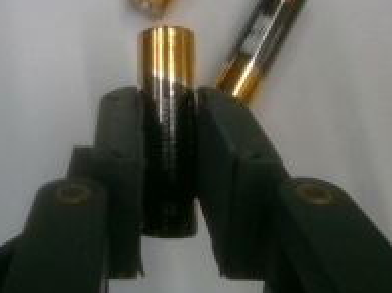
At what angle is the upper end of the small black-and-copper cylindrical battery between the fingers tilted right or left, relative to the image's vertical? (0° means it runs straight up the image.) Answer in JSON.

{"direction": "left", "degrees": 2}

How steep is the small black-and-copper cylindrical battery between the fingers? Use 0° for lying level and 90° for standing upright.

5 degrees.

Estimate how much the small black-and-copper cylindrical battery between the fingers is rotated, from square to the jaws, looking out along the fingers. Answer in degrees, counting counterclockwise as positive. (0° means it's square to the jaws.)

2

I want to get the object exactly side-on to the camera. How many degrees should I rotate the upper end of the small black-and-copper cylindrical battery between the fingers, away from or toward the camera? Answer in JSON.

{"turn": "toward", "degrees": 4}

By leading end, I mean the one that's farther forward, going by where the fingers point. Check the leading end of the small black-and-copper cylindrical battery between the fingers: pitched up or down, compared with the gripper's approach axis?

Up.

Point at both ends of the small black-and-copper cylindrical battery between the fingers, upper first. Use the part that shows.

column 163, row 27 and column 172, row 237

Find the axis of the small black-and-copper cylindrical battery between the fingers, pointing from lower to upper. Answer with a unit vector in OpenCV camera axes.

(-0.04, -1.00, 0.03)

